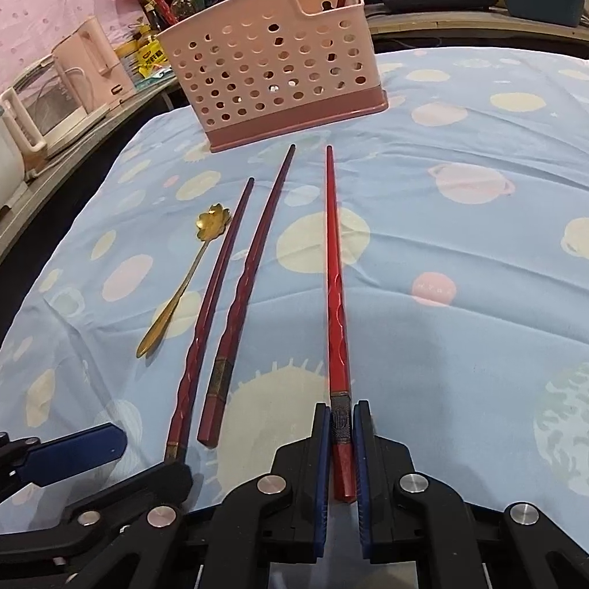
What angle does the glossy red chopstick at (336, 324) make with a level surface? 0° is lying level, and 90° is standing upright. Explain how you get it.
Ends: lower (345, 503); upper (329, 145)
Axis, upper to lower (right, down, forward): x=-0.04, y=0.75, z=-0.66
Up: x=-0.34, y=-0.62, z=-0.70
Result: 1°
